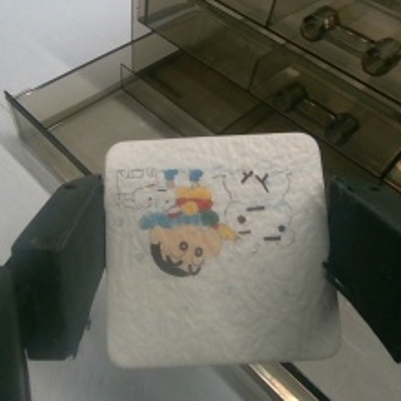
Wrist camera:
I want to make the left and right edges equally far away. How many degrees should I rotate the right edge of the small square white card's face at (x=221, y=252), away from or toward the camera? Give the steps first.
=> Normal (right, down, forward): x=0.00, y=-0.13, z=-0.99
Result: Turn it 3° toward the camera.
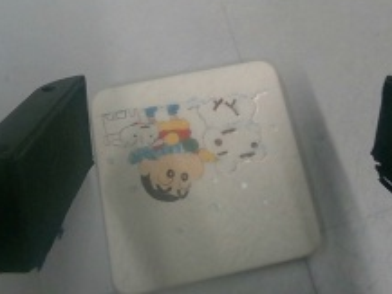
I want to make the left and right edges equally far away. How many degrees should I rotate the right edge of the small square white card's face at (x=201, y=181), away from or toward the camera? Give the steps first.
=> Normal (right, down, forward): x=0.00, y=-0.10, z=-1.00
Result: Turn it 1° toward the camera.
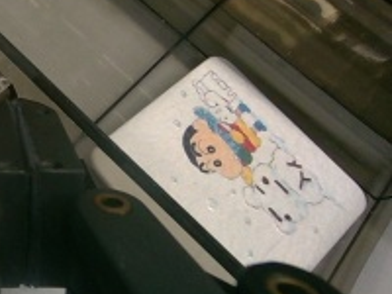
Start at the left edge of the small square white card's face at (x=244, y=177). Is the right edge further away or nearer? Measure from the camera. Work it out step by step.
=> Normal (right, down, forward): x=0.48, y=-0.29, z=-0.82
Result: Further away.
